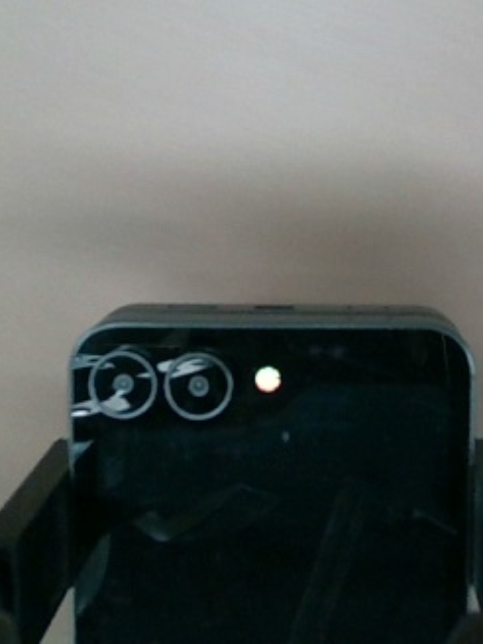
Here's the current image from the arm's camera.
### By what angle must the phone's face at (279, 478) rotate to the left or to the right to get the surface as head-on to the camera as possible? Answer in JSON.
{"turn": "right", "degrees": 3}

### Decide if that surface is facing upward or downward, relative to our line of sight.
Down.

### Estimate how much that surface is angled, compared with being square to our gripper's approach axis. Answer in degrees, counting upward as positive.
6

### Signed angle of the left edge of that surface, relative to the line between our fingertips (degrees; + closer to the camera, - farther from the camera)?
1

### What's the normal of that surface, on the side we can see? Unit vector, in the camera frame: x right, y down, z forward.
[-0.10, 0.16, -0.98]

